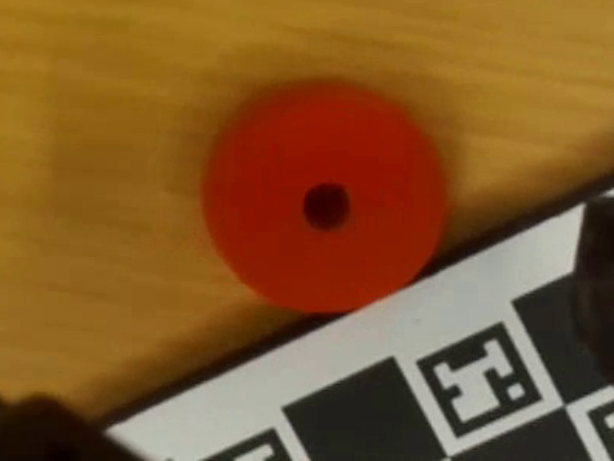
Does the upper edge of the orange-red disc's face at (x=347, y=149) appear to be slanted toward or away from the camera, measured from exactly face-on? toward
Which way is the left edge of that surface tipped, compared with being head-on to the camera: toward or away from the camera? toward
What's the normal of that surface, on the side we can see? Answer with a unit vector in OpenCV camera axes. x=0.16, y=0.34, z=-0.93
